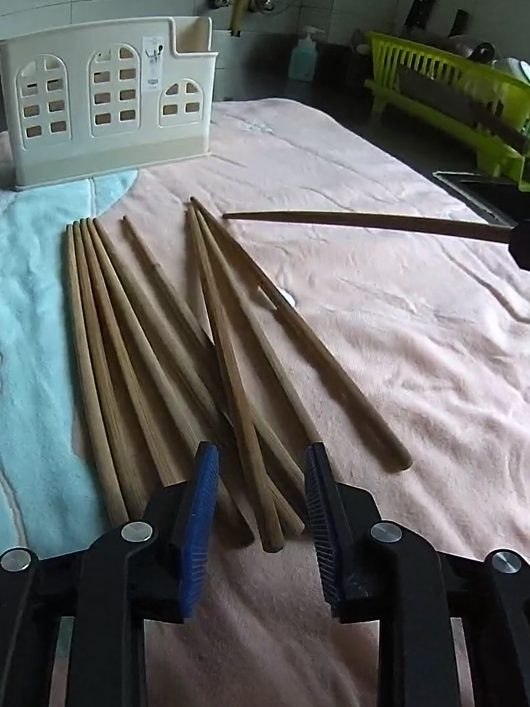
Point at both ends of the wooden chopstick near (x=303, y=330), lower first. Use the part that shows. (x=409, y=467) and (x=192, y=197)
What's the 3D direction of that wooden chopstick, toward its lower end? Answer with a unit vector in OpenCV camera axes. (0.48, 0.70, -0.53)
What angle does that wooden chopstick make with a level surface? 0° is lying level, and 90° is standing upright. 1°.
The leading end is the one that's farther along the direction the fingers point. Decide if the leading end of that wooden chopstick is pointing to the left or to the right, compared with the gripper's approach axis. Left.
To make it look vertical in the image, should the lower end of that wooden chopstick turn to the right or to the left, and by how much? Turn it left by 39°.
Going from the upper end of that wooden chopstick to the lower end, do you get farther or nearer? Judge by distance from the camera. Nearer.
